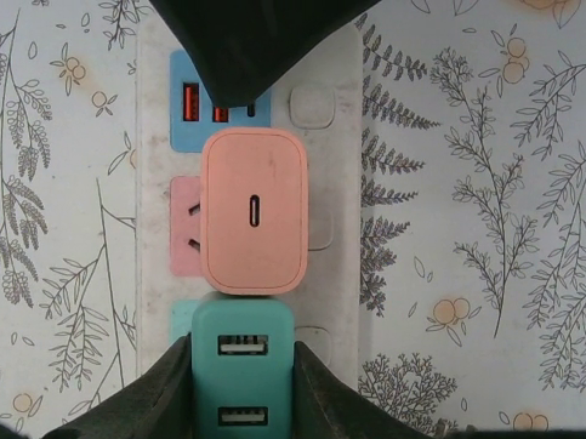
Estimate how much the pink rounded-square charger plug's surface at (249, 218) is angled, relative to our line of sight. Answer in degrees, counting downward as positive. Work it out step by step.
Normal (right, down, forward): (0.17, -0.13, -0.98)
Result: -8
